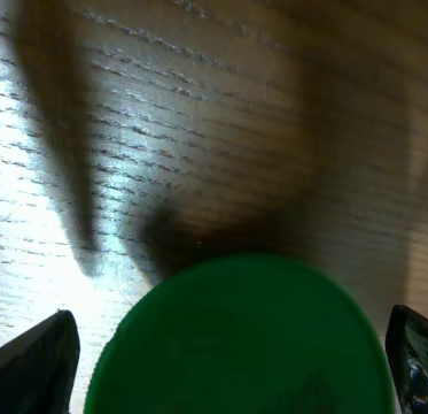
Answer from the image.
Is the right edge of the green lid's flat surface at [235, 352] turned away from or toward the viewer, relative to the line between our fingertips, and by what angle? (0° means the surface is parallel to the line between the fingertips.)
away from the viewer by 1°
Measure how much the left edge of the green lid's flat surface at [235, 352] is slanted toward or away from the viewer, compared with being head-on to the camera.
toward the viewer by 3°
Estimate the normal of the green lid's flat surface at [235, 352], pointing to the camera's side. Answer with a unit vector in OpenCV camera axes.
x=-0.01, y=-0.35, z=-0.94
